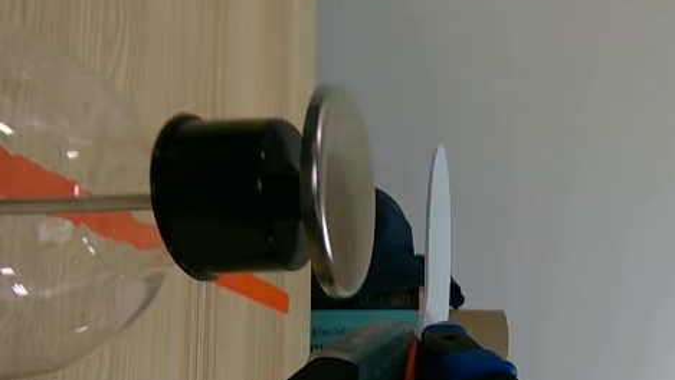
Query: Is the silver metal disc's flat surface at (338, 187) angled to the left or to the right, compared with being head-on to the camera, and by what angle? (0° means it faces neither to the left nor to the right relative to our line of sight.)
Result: Right by 71°
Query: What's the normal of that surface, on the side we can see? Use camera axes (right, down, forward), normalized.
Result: (0.94, -0.06, -0.33)
